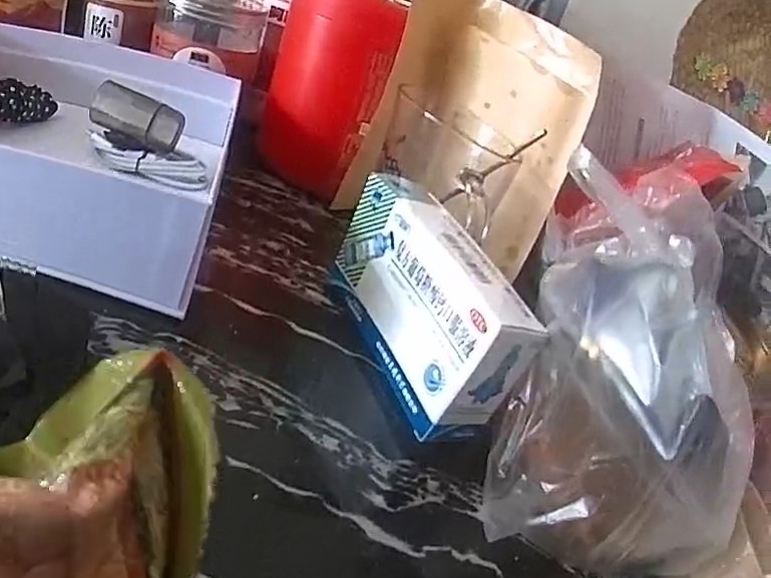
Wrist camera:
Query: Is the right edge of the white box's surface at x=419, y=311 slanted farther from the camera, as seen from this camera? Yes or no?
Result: No.
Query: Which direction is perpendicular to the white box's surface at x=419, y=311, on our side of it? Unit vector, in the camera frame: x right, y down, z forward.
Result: [-0.75, -0.09, -0.66]
